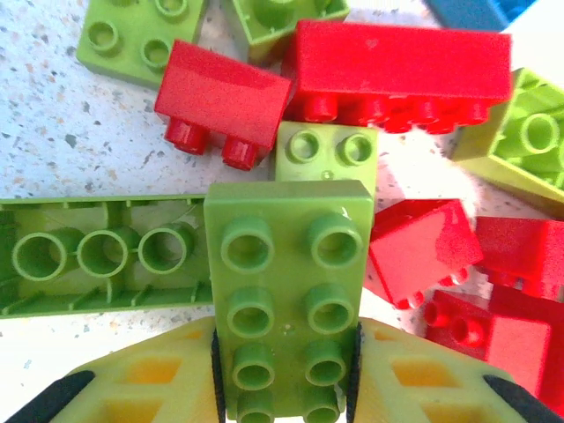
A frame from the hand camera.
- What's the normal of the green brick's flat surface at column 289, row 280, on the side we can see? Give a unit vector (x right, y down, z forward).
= x=0.08, y=0.38, z=-0.92
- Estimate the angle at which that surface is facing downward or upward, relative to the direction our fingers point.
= 5 degrees up
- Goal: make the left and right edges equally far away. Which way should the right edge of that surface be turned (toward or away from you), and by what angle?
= turn it 7 degrees toward me
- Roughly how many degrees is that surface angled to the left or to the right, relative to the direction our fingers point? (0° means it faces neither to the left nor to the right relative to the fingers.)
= 6 degrees right
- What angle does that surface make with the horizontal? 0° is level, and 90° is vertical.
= 21 degrees
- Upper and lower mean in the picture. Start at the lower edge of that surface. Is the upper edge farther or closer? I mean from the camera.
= closer
